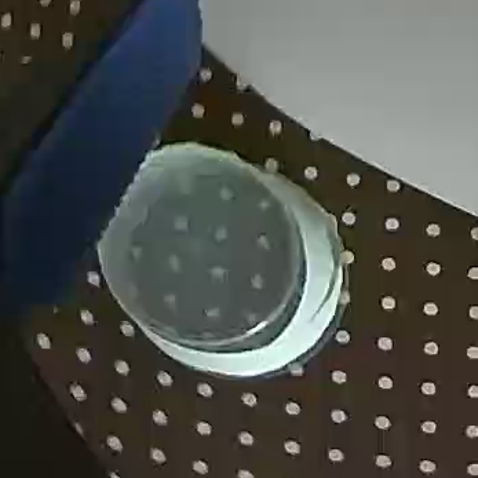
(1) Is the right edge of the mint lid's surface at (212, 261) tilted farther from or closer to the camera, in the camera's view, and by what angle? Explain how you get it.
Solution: Normal (right, down, forward): (-0.20, -0.01, -0.98)
Result: closer by 13 degrees
